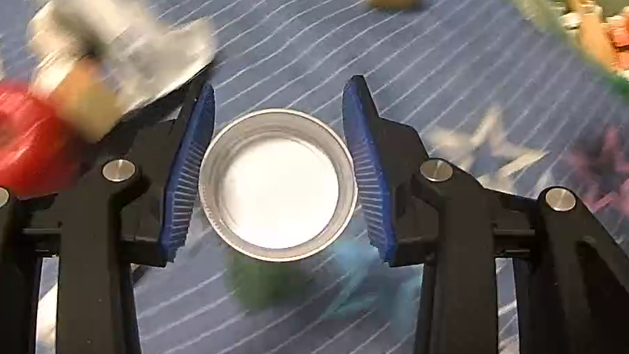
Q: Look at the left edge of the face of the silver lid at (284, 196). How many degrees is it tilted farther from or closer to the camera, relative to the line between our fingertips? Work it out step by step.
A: Normal (right, down, forward): [0.02, -0.08, -1.00]
Line between the fingertips: [1.00, -0.02, 0.10]
Result: farther from the camera by 4 deg
